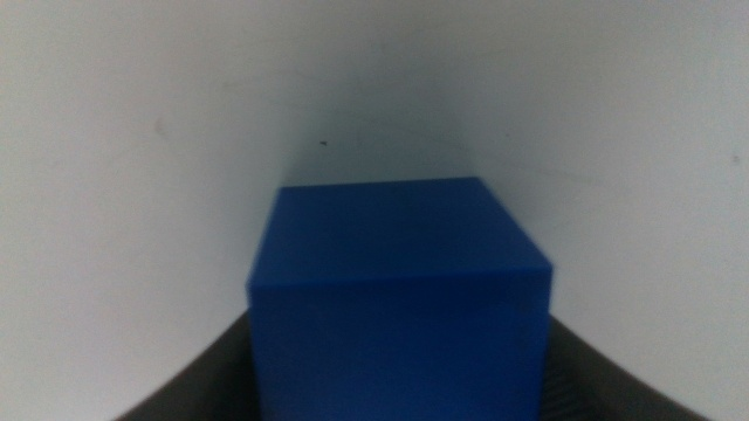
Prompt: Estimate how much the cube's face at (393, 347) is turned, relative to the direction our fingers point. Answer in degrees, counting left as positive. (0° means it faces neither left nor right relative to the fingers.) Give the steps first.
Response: Normal (right, down, forward): [0.06, 0.32, -0.94]
Fingers: [-0.01, -0.37, 0.93]
Result: -3

